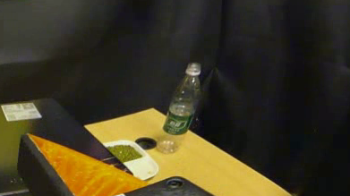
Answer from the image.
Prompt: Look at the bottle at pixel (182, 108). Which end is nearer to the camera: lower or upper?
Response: The upper end

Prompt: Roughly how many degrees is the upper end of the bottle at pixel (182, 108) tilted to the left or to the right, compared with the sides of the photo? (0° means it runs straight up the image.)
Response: To the right by 17°

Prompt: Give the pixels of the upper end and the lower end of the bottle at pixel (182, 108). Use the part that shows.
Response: (193, 62) and (166, 153)

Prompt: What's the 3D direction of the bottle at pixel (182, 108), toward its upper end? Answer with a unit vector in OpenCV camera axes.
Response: x=0.18, y=-0.93, z=-0.33

